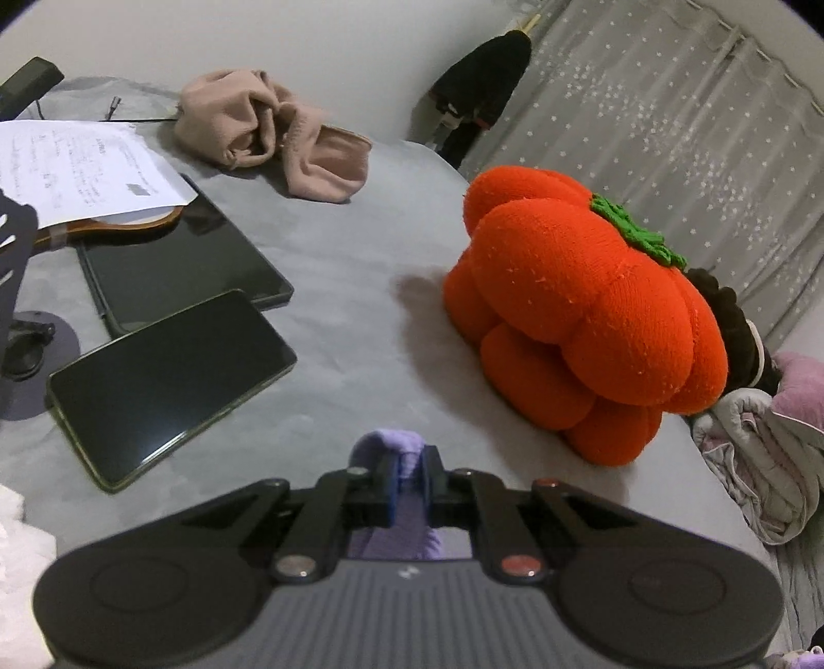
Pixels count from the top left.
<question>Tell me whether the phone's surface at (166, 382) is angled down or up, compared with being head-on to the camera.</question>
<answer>up</answer>
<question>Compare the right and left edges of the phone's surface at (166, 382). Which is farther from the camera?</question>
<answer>right</answer>
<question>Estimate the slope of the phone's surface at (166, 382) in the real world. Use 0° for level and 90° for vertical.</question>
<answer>8°</answer>
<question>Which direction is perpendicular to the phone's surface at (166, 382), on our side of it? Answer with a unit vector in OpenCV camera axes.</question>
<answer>[0.60, -0.60, -0.53]</answer>
